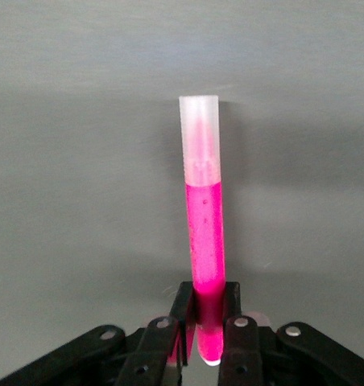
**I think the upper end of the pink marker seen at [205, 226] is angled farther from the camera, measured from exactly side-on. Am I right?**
Nope

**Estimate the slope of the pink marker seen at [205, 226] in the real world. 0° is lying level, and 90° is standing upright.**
7 deg

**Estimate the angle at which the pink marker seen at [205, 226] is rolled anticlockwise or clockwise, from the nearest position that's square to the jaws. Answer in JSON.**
{"direction": "none", "degrees": 0}

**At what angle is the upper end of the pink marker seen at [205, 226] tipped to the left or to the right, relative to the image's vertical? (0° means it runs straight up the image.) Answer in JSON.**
{"direction": "left", "degrees": 3}

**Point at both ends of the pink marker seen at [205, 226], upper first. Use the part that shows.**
[199, 96] and [212, 365]

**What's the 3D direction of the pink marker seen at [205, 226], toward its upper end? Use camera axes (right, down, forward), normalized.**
[-0.06, -0.97, -0.23]

